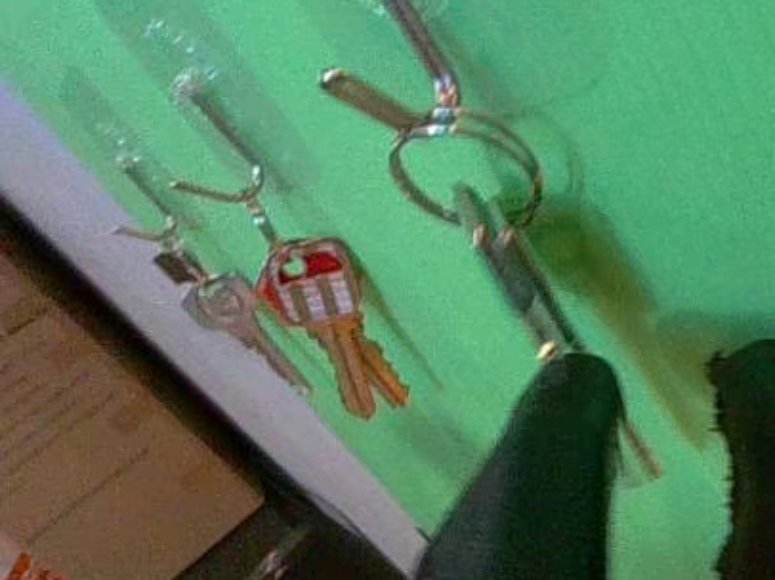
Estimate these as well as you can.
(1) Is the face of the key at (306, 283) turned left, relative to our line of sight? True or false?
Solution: true
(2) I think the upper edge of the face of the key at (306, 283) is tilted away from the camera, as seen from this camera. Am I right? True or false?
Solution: false
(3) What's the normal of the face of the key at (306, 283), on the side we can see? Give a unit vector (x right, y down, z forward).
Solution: x=-0.15, y=0.25, z=-0.96
